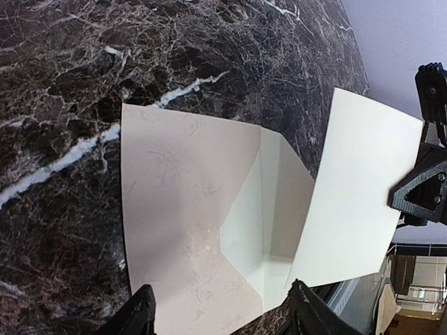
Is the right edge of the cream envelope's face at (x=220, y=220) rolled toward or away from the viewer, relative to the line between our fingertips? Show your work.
Normal (right, down, forward): (0.68, -0.07, -0.73)
Line between the fingertips: (1.00, -0.02, 0.01)
Result: Away
